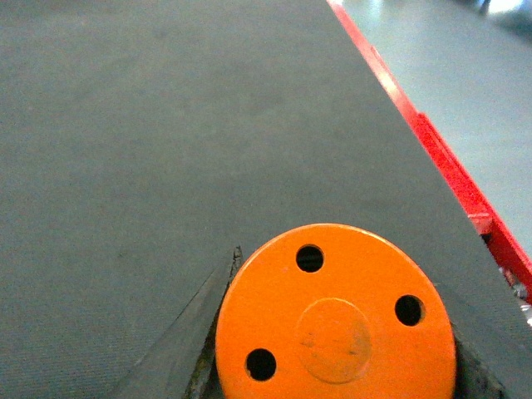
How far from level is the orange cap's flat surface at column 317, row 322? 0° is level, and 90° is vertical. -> 27°
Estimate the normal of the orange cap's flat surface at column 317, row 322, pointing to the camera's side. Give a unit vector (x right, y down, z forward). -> [-0.04, -0.29, -0.96]
